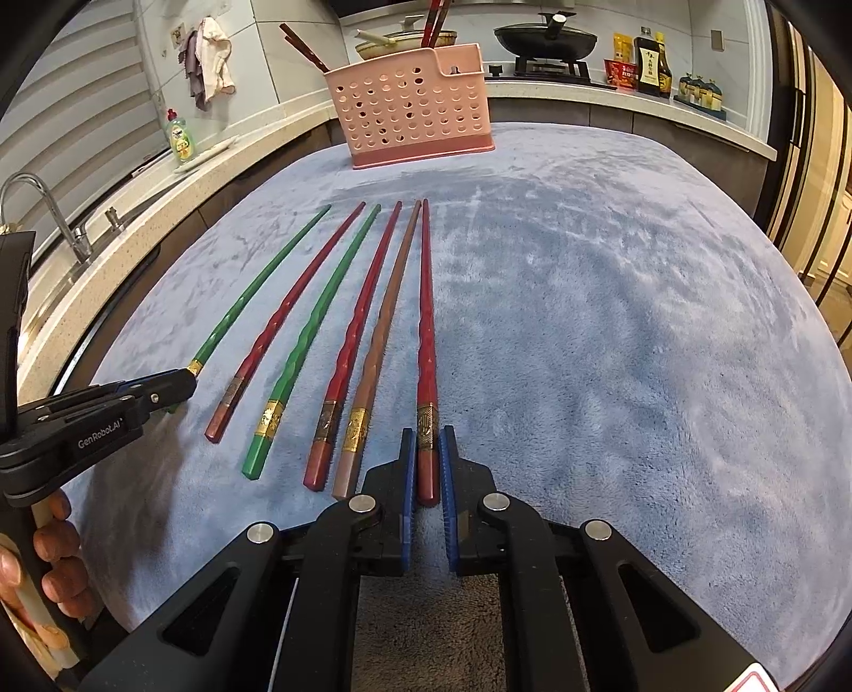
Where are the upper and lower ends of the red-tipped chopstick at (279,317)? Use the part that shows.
(364,202) and (210,441)
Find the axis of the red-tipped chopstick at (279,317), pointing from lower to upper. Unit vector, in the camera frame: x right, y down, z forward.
x=0.22, y=-0.76, z=0.61
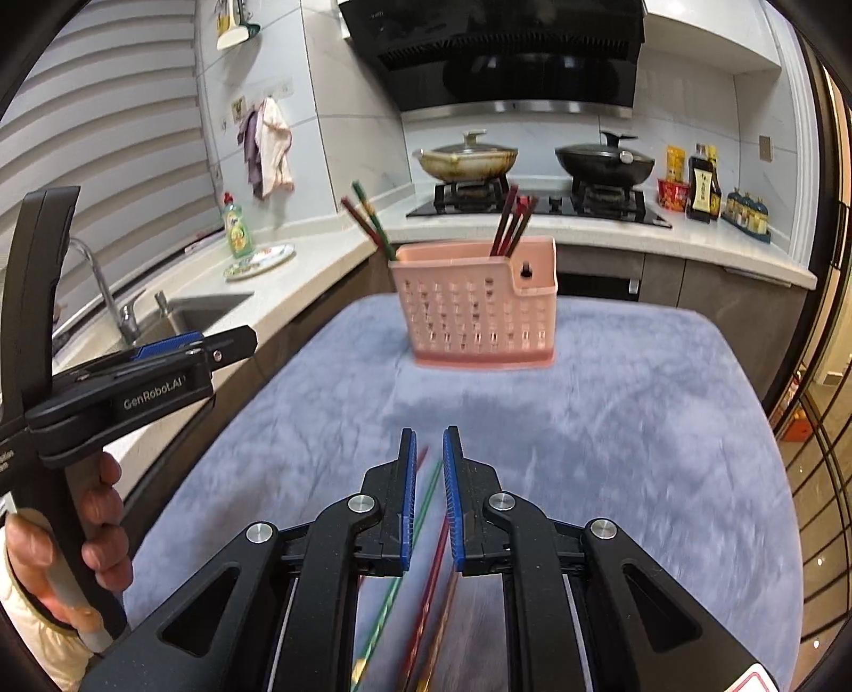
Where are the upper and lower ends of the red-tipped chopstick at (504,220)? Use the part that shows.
(514,184) and (493,256)
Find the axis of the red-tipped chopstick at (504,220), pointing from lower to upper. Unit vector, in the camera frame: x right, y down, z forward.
x=0.14, y=-0.69, z=-0.71
